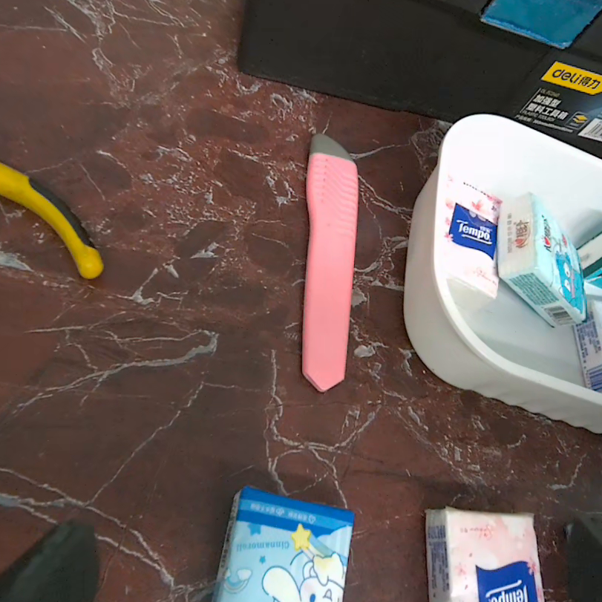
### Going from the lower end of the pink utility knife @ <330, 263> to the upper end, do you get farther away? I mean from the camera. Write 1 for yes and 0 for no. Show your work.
Ends: upper <337, 135>; lower <322, 391>
Axis, lower to upper (right, down, forward): [0.08, -0.93, 0.35]
Result: 1

